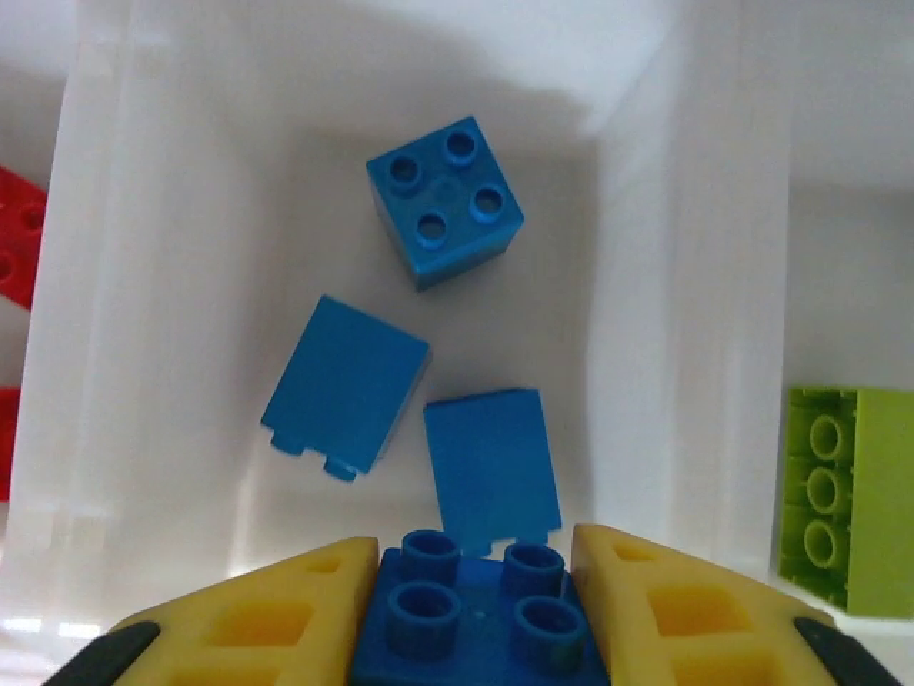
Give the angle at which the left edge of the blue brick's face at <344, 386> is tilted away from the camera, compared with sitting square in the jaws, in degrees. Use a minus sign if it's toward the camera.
-6
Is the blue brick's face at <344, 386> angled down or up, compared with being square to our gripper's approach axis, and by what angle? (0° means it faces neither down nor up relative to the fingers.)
28 degrees up
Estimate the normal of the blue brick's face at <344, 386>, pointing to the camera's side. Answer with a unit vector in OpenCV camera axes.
x=0.10, y=-0.06, z=-0.99
